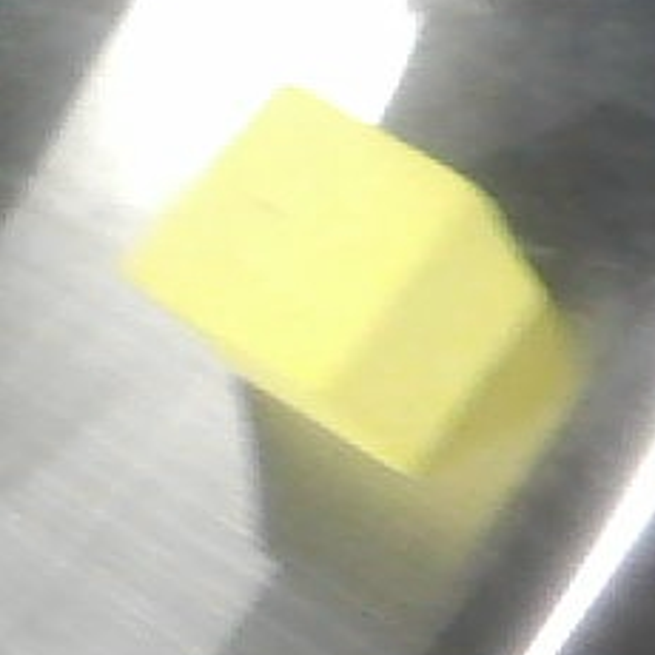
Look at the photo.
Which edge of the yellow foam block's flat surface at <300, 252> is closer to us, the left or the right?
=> the right edge
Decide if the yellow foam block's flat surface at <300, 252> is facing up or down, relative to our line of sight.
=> up
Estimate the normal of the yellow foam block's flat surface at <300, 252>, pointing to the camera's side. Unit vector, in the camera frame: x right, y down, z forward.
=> x=-0.26, y=-0.47, z=-0.84
